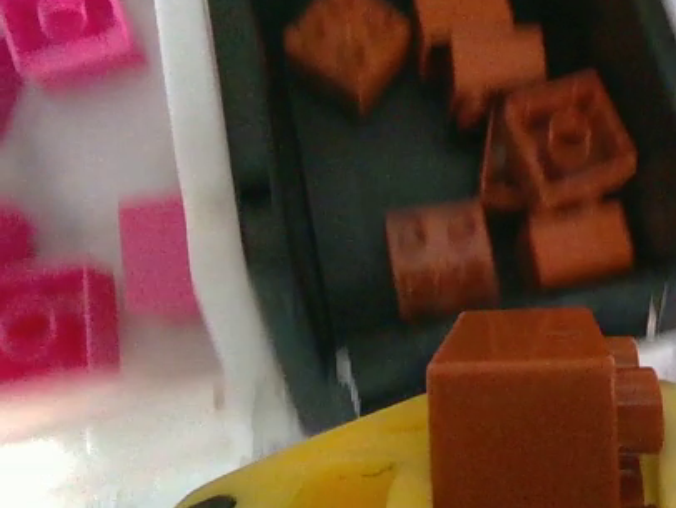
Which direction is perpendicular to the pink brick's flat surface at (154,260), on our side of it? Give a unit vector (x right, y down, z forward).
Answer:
x=-0.11, y=-0.18, z=-0.98
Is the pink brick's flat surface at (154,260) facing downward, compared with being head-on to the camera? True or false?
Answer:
false
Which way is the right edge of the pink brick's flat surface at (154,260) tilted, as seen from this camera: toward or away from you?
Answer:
toward
